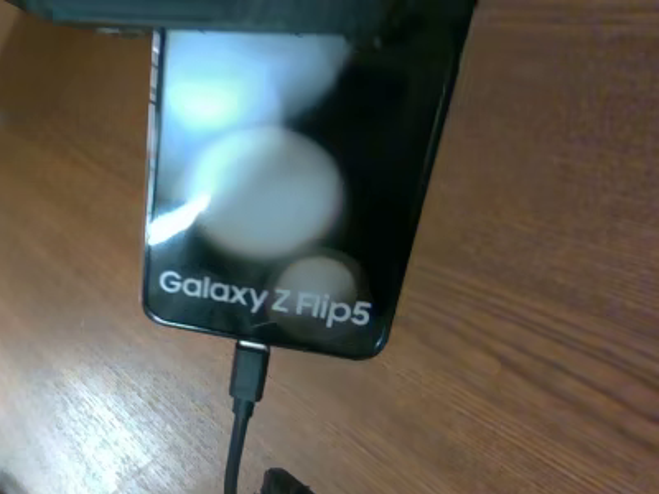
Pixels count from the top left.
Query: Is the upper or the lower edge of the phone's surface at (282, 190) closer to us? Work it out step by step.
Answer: Normal (right, down, forward): x=0.02, y=0.24, z=-0.97
Result: The upper edge.
